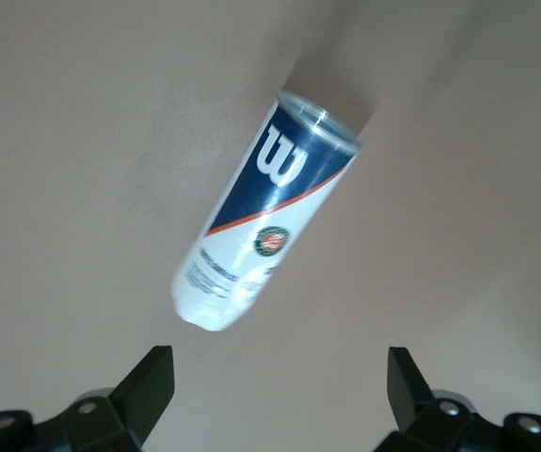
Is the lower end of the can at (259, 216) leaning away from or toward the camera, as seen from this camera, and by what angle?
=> 31 degrees away.
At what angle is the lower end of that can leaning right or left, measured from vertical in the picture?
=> 32 degrees left.
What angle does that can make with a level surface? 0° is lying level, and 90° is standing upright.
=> 2 degrees.
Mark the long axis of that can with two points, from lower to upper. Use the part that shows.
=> (191, 323) and (325, 110)
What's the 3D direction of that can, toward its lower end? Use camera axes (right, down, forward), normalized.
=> x=-0.49, y=0.74, z=0.46
